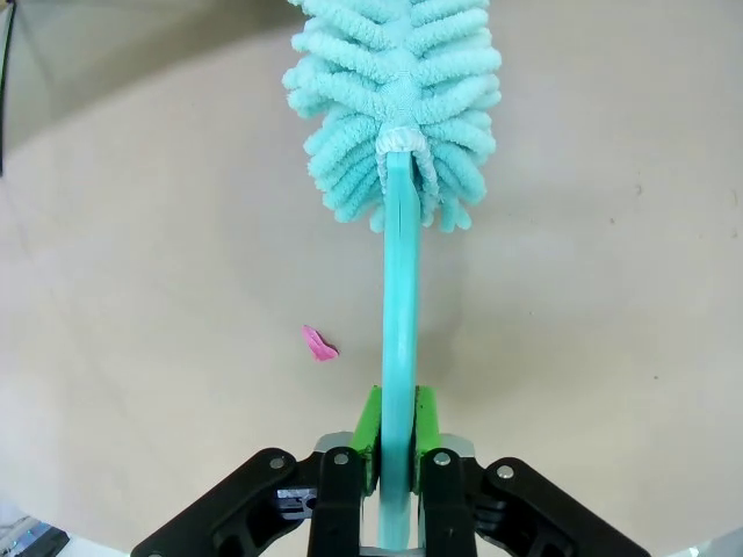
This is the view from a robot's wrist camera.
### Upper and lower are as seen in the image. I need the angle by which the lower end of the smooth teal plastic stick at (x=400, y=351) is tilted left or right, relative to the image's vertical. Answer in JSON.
{"direction": "left", "degrees": 1}

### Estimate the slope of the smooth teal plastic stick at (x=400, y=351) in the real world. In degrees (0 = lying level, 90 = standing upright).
16°

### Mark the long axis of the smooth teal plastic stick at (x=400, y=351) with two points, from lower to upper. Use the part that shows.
(x=393, y=549) and (x=402, y=152)

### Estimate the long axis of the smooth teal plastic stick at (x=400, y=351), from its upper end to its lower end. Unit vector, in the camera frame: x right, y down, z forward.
(-0.02, 0.99, -0.13)

